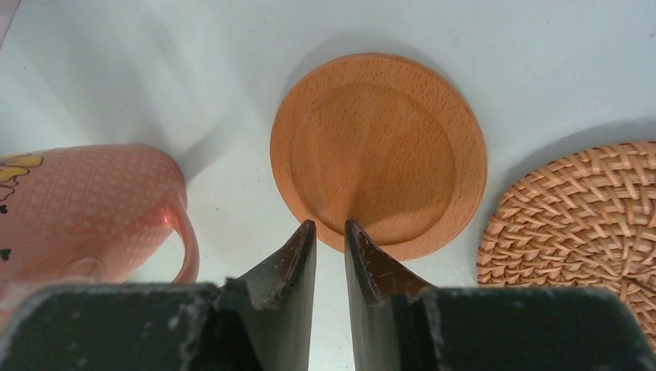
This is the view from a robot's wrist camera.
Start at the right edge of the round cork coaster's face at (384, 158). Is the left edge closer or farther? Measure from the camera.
farther
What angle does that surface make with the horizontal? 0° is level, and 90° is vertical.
2 deg
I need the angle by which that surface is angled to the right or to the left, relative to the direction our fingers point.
to the left by 26 deg
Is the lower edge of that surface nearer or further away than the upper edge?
further away
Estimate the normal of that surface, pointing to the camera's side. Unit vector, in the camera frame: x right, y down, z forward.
x=-0.42, y=0.41, z=-0.81
